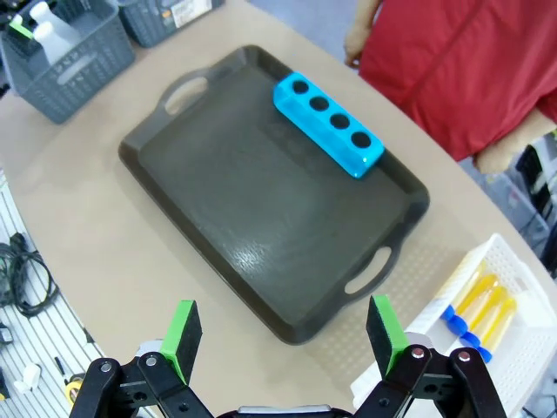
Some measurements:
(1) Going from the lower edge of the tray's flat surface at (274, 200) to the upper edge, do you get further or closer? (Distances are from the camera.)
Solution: Further.
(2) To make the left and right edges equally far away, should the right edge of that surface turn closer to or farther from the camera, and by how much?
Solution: Turn it farther from the camera by 1°.
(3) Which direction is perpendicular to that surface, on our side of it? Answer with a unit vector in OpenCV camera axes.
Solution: x=0.00, y=-0.27, z=-0.96
